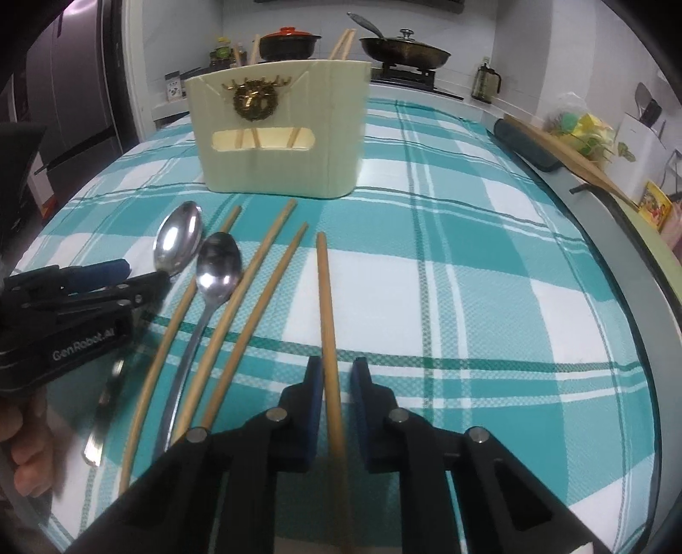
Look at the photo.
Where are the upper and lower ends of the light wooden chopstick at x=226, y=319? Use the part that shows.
x=293, y=199 and x=176, y=445

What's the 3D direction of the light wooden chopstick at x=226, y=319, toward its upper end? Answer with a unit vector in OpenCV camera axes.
(0.19, -0.73, 0.66)

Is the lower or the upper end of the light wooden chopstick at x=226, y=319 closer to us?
The lower end

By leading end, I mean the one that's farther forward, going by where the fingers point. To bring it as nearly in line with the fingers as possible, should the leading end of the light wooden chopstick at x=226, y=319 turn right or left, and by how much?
Turn it 14 degrees left

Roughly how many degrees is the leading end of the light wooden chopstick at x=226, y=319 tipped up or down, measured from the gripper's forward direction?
37 degrees up

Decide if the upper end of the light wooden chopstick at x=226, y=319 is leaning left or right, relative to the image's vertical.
Right

